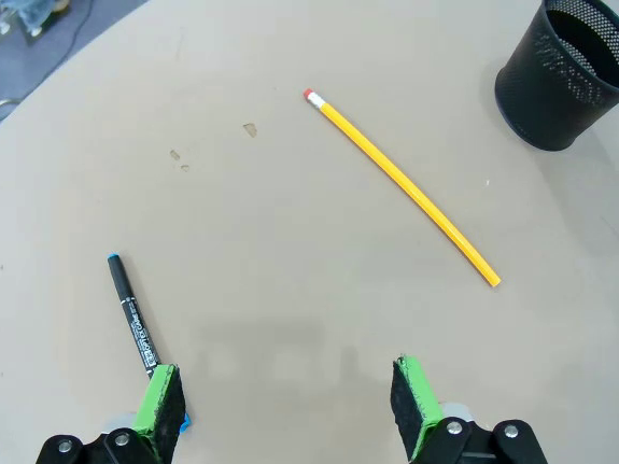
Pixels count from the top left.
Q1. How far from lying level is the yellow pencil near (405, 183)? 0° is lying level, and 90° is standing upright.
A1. 1°

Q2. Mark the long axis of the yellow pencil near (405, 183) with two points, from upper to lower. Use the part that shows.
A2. (305, 91) and (497, 284)

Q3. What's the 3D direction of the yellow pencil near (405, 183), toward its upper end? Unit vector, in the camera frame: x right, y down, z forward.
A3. (-0.67, -0.72, 0.18)

